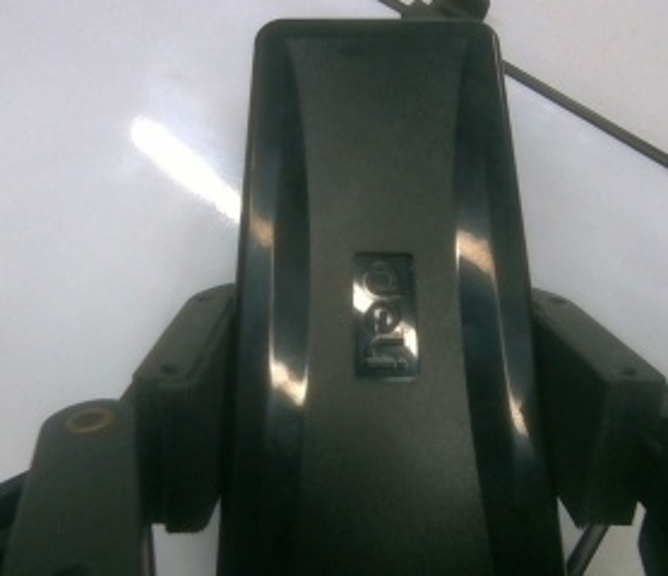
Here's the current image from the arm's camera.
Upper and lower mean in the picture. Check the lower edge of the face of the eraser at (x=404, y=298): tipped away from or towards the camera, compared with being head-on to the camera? towards the camera
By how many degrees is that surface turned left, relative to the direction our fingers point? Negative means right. 2
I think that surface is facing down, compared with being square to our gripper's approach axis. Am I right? no
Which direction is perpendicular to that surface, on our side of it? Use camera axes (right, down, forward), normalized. (-0.02, -0.25, -0.97)
